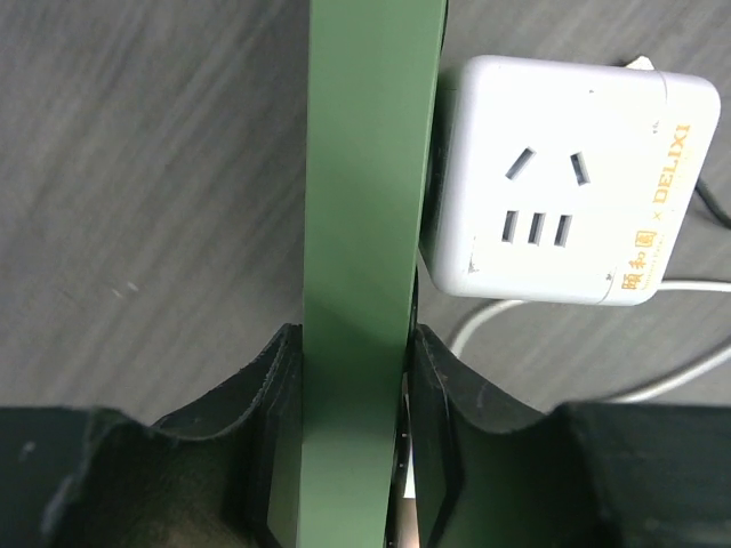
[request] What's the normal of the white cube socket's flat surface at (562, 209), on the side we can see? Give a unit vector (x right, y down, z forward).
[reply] (-0.01, 0.35, -0.94)
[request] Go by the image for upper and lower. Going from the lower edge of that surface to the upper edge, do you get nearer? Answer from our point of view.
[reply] yes
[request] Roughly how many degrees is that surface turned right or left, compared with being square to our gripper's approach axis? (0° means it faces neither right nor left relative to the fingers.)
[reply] 1° left
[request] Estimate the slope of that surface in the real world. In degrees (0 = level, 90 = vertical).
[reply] 5°
